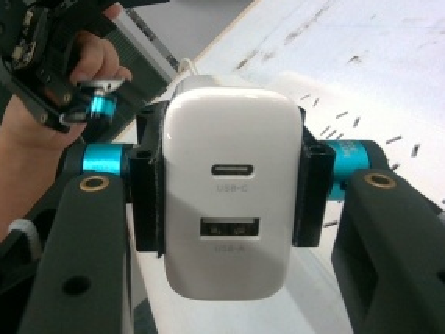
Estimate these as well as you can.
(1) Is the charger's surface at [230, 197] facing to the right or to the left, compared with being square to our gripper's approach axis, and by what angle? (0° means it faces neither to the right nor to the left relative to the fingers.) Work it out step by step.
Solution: Normal (right, down, forward): [0.07, 0.29, -0.95]
Fingers: [-0.09, -0.36, 0.93]
Result: Left by 2°.
